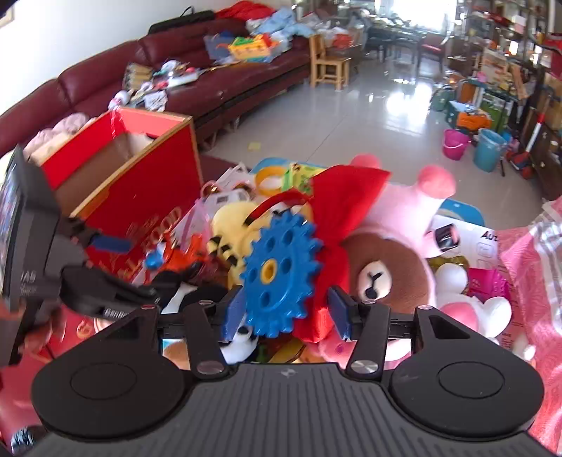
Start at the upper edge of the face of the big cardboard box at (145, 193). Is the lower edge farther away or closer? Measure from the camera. Farther away
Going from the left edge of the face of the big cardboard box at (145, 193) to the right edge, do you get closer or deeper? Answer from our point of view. Deeper
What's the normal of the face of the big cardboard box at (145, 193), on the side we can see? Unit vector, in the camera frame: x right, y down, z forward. (0.88, 0.39, -0.26)
